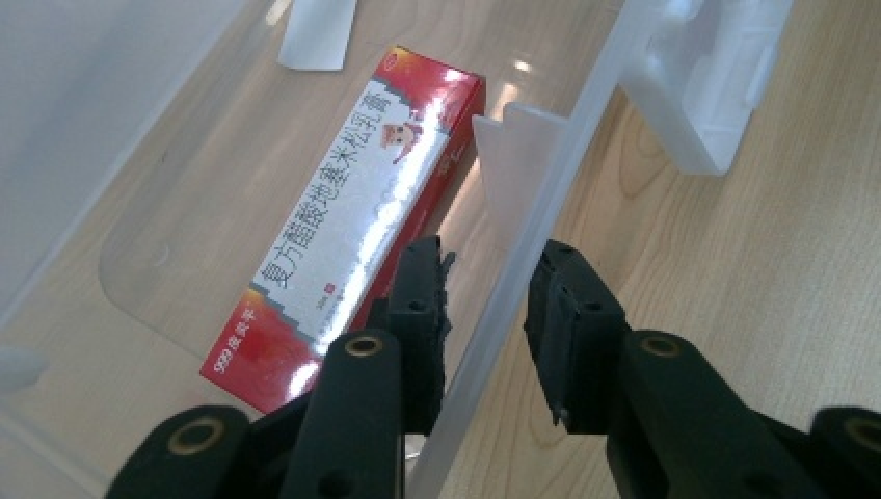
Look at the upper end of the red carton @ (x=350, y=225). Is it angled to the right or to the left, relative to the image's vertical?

To the right.

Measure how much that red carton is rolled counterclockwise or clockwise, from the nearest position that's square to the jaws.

Clockwise by 34 degrees.

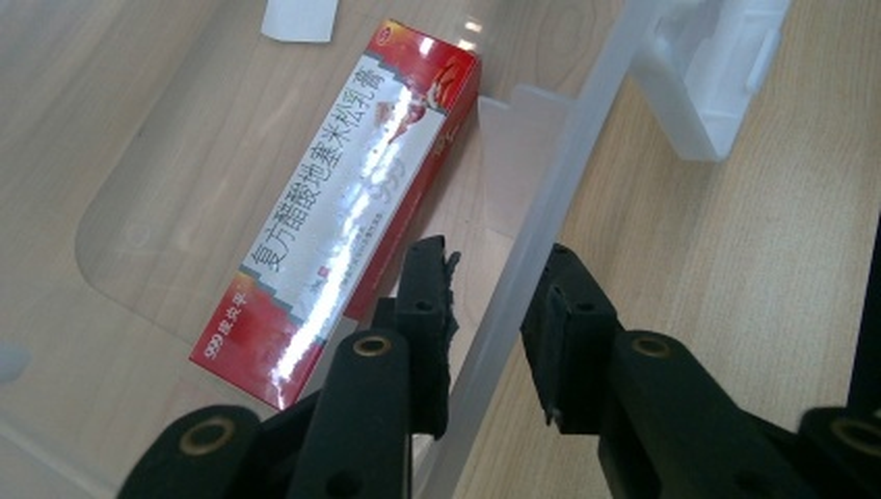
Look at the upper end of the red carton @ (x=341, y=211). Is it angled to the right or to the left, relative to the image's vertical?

To the right.

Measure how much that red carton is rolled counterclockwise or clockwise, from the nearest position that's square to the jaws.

Clockwise by 27 degrees.

